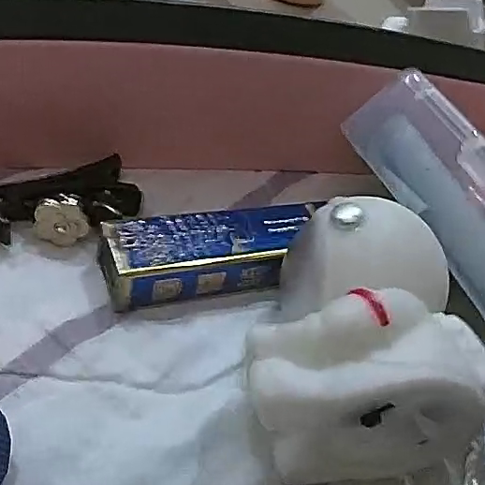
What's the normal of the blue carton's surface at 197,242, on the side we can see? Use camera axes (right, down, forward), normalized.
(0.27, -0.63, -0.73)

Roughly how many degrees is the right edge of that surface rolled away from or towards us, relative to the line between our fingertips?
Away from us by 15 degrees.

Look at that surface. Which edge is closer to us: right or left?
The left edge.

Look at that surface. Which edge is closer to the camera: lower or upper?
The lower edge.

